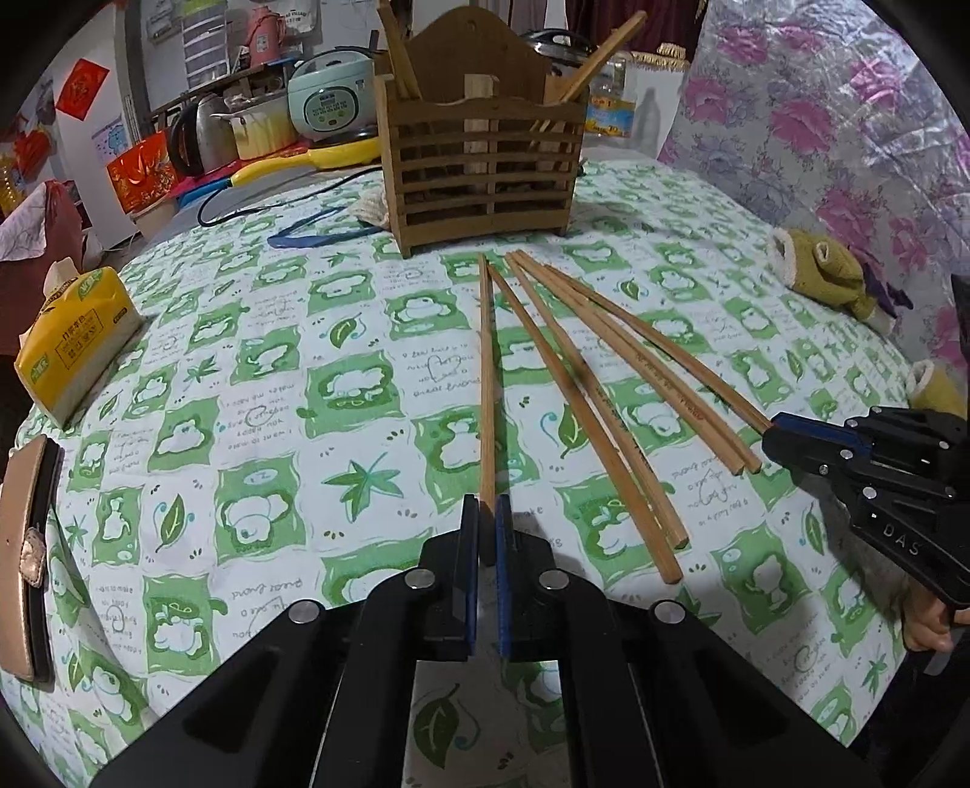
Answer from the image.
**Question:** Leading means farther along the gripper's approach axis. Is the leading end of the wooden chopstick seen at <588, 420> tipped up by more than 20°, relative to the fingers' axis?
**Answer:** yes

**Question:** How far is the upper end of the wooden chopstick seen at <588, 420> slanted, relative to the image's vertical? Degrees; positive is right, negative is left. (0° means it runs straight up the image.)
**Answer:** -30

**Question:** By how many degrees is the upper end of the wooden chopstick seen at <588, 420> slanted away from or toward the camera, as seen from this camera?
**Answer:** 36° away from the camera

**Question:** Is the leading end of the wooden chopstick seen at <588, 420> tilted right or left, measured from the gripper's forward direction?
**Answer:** left

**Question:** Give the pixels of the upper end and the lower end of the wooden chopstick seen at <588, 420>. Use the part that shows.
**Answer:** <489, 264> and <675, 583>

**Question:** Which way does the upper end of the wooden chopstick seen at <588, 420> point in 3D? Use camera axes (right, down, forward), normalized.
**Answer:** (-0.31, -0.72, 0.62)

